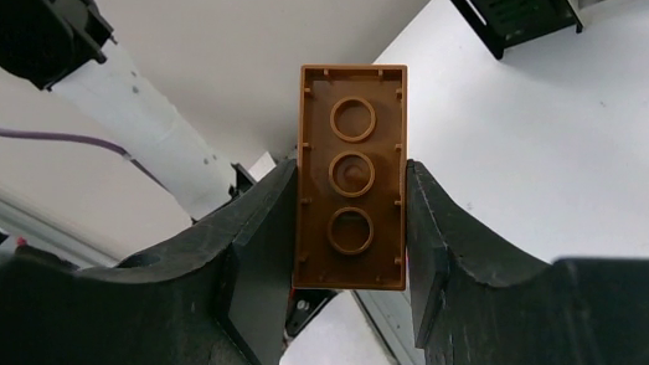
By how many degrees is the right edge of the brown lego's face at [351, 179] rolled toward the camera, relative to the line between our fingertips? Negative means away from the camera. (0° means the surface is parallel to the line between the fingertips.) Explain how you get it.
Normal (right, down, forward): [-0.10, -0.11, -0.99]
Line between the fingertips: [0.99, 0.01, -0.10]
Result: 0
